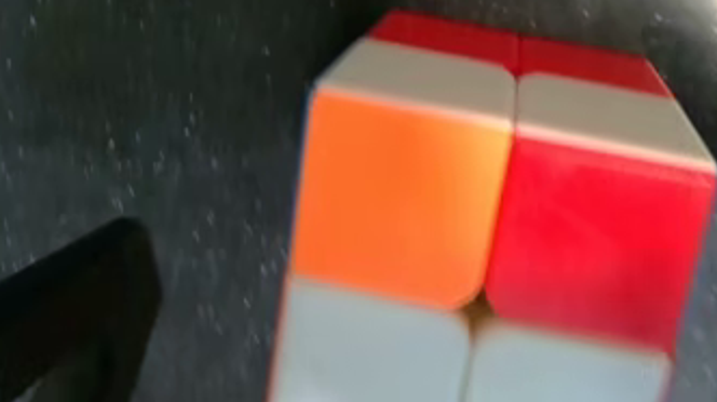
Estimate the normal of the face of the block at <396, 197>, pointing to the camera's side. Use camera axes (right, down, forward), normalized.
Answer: [-0.23, 0.41, -0.89]
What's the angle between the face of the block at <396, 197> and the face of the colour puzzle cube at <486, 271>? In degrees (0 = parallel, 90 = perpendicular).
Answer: 0 deg
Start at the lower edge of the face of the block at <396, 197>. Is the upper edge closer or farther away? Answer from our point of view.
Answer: closer
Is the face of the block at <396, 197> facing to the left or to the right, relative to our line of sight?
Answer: left
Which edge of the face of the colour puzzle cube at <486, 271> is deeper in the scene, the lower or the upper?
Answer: lower
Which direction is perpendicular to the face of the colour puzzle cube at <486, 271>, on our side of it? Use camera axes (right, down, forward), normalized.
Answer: [-0.23, 0.41, -0.88]
